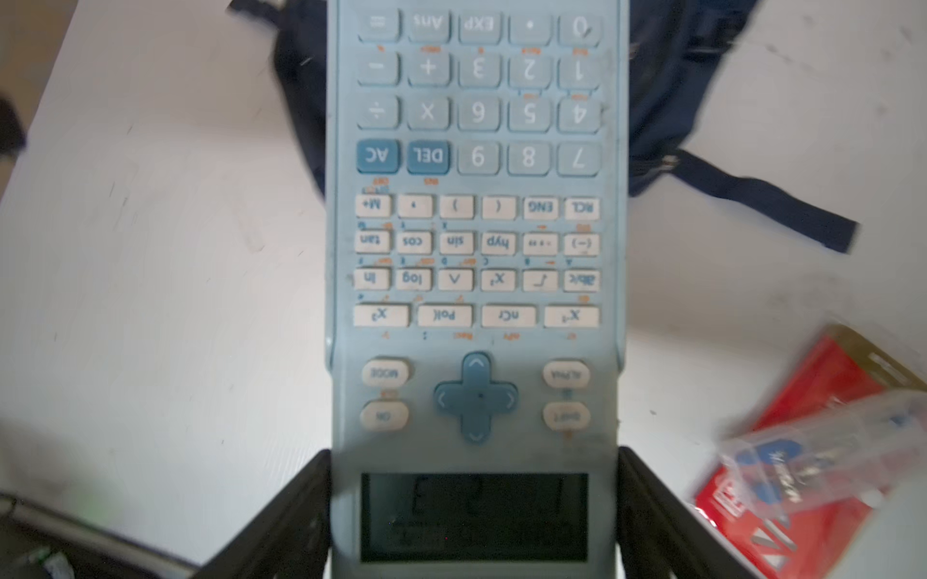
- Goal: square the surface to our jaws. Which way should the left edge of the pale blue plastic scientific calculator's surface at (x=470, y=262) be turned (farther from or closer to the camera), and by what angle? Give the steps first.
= Normal (right, down, forward): x=-0.01, y=-0.03, z=-1.00
Line between the fingertips: x=1.00, y=0.00, z=-0.01
Result: 0°.
